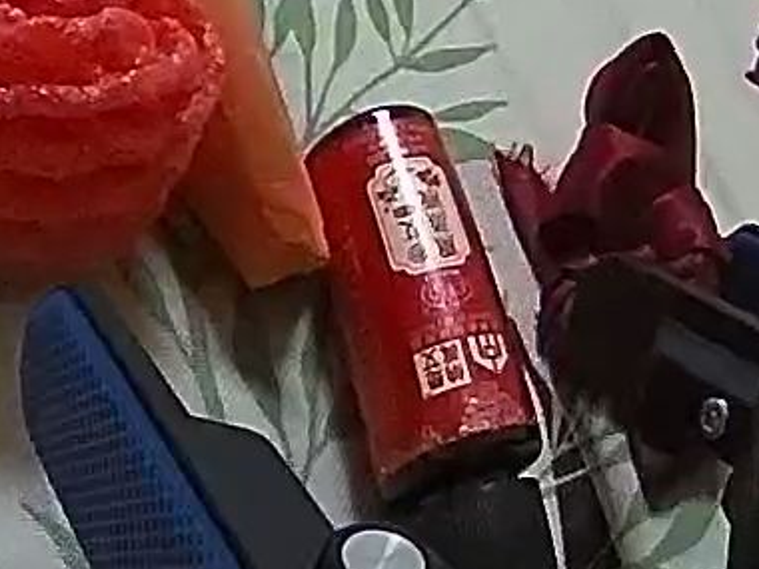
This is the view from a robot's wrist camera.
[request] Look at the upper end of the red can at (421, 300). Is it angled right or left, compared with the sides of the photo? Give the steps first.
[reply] Ends: upper (364, 113); lower (465, 490)
Result: left
